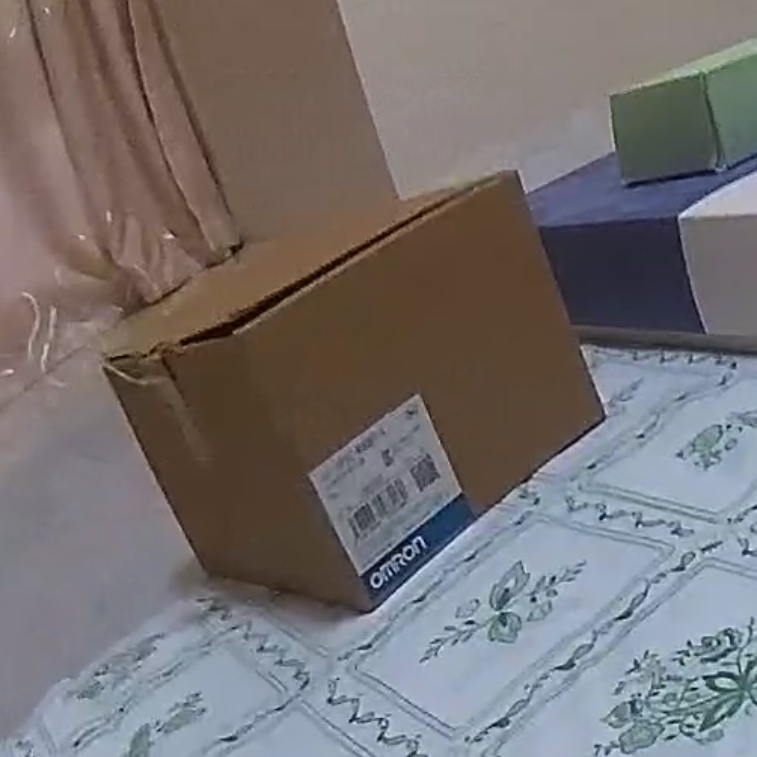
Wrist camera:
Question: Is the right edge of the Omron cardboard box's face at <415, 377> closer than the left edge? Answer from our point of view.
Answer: No

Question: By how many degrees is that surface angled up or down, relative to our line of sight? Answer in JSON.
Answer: {"direction": "none", "degrees": 0}

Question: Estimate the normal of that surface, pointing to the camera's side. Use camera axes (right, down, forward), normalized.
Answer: (0.47, 0.00, -0.88)

